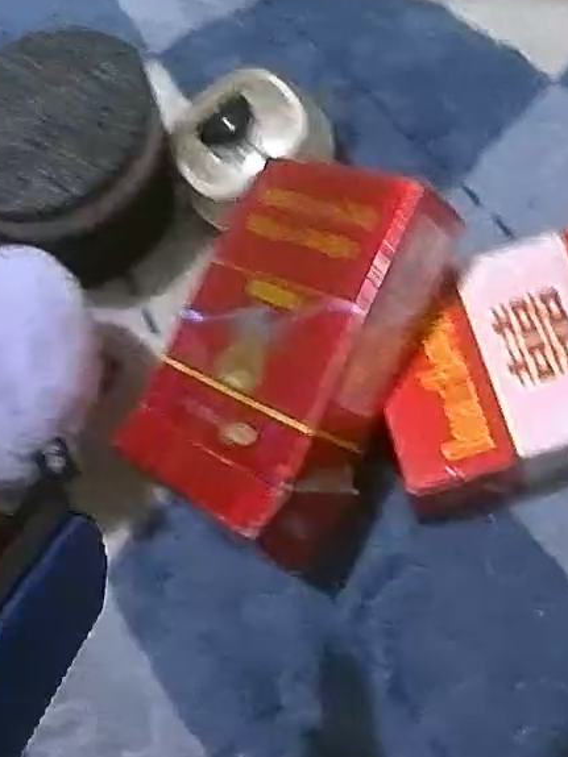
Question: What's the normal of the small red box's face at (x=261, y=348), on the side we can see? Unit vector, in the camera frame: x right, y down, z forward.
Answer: x=-0.55, y=-0.30, z=-0.78

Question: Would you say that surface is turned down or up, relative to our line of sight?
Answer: Up.

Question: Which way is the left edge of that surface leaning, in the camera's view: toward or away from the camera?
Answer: Away from the camera.

